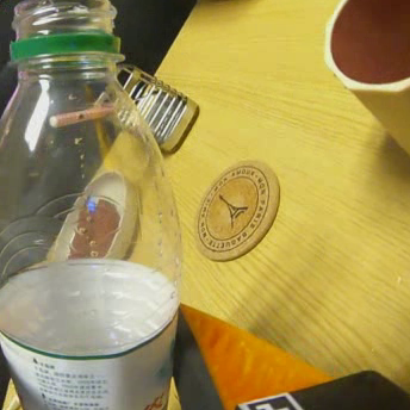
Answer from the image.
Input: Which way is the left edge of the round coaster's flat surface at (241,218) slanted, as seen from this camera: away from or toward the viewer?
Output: away
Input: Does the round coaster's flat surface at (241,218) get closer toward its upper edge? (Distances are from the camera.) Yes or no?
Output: no
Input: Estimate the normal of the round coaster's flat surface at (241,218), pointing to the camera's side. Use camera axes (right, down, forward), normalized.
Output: [-0.68, -0.44, -0.59]
